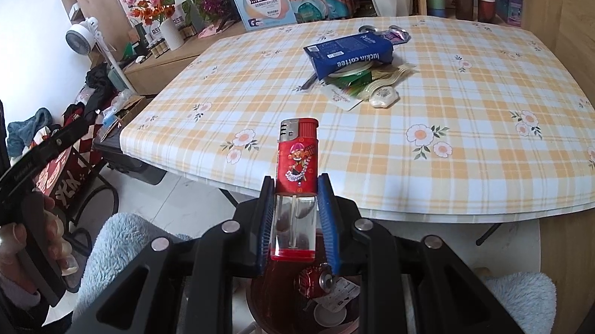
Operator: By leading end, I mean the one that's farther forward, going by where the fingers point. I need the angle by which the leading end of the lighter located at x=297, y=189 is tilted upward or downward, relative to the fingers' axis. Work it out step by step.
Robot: Ends: upper x=299, y=117; lower x=294, y=261
Axis, lower to upper (right, down, forward): (0.03, -0.95, 0.32)
Fingers: (-0.01, -0.42, 0.91)
Result: up by 47 degrees
